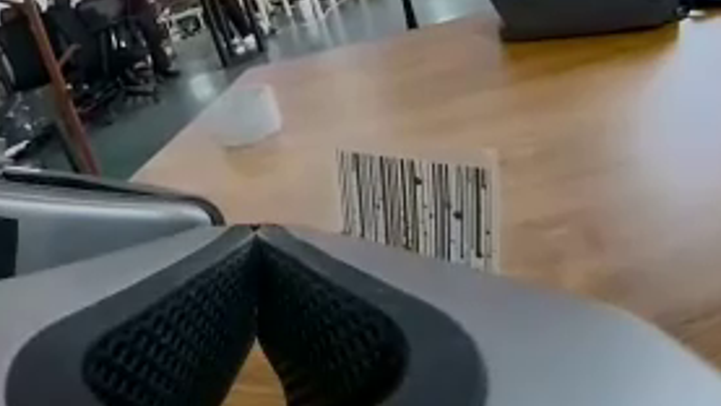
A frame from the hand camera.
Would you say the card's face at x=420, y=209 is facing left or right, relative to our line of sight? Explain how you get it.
Normal (right, down, forward): (-0.59, 0.36, -0.72)
Result: Left.
